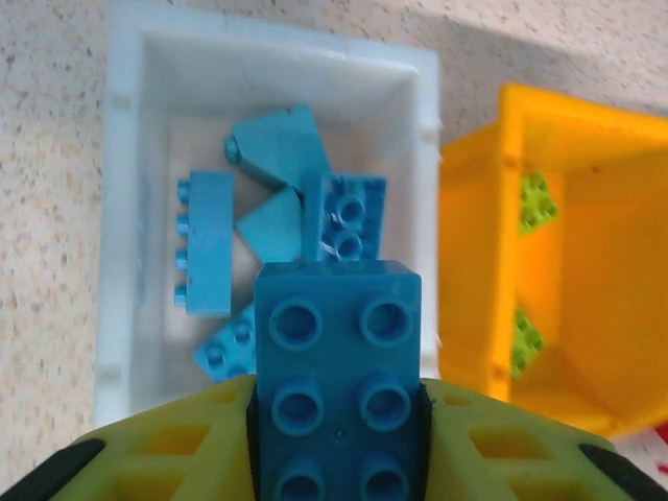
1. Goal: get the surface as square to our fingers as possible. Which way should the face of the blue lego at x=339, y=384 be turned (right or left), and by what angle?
turn it 6° left
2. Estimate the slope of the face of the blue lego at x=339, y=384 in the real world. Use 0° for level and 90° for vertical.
12°
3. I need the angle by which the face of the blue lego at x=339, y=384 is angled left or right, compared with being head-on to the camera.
6° right
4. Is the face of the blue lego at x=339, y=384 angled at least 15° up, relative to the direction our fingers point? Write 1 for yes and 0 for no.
1
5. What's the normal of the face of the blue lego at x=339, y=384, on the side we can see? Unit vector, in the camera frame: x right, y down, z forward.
(0.08, 0.05, -1.00)
